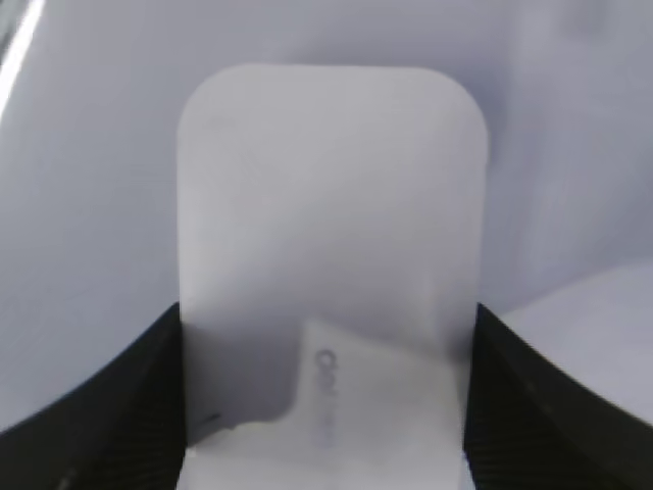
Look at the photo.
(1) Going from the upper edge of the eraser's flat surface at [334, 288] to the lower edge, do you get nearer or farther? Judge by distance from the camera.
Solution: Farther
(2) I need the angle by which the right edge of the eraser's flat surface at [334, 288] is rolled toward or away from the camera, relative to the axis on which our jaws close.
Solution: Toward the camera by 1 degree
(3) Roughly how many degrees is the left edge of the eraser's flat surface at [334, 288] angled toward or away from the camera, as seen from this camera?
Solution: Toward the camera by 2 degrees
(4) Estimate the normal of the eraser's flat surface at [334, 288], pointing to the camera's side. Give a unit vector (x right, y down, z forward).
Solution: [0.01, 0.20, -0.98]
